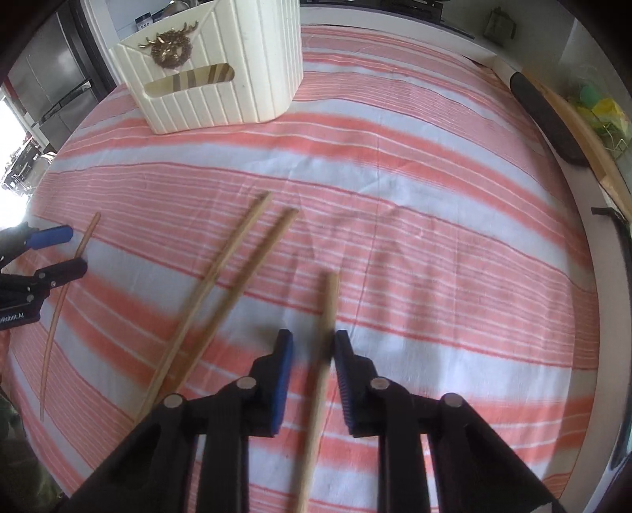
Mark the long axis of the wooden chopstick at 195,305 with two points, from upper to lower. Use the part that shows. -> 269,191 and 139,426
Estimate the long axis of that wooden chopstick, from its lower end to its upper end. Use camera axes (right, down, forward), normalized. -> x=0.46, y=-0.83, z=0.32
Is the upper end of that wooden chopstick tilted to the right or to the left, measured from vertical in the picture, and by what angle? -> right by 29 degrees
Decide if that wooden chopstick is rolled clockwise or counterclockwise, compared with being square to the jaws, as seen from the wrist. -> CW
